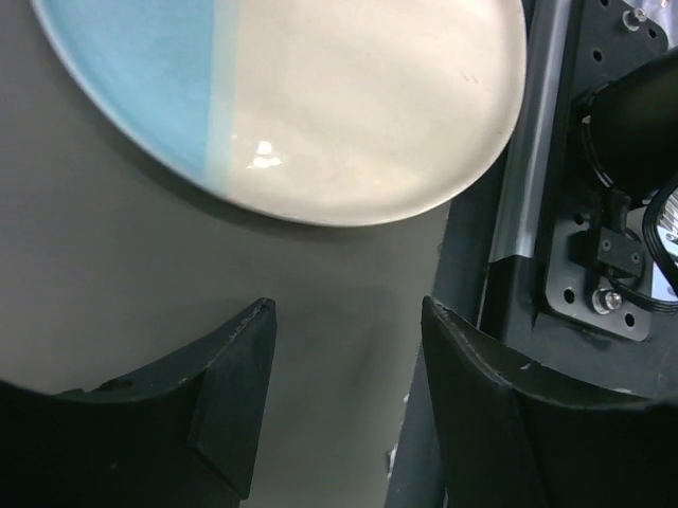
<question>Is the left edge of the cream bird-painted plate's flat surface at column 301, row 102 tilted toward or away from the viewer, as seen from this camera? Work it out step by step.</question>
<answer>Normal (right, down, forward): [0.32, -0.19, -0.93]
Result: toward</answer>
